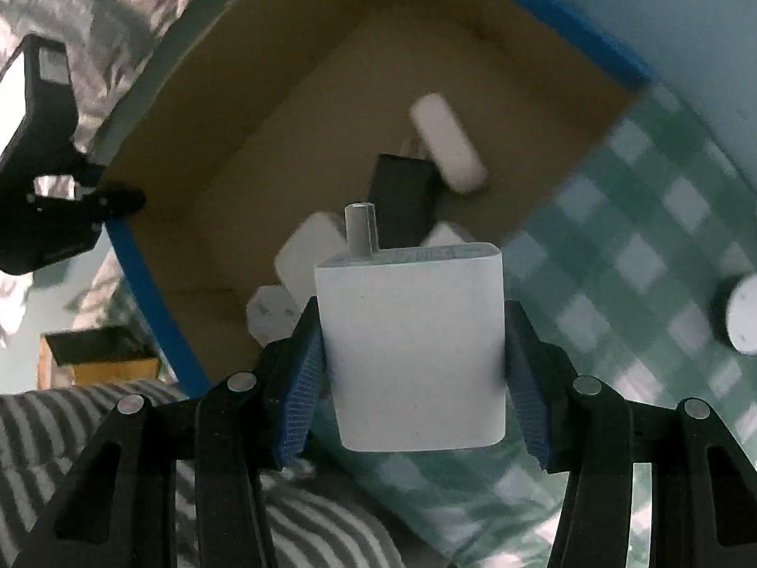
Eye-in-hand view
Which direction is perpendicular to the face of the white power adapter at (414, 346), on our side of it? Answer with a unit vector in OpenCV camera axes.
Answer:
[-0.17, 0.20, -0.96]
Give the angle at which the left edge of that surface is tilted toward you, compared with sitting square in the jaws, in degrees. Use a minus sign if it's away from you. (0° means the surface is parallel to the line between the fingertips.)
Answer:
-4
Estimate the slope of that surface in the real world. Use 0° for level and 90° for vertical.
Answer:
12°.
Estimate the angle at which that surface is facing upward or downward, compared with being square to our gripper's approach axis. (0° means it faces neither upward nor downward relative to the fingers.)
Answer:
13° up.
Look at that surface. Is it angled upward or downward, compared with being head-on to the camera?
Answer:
Down.
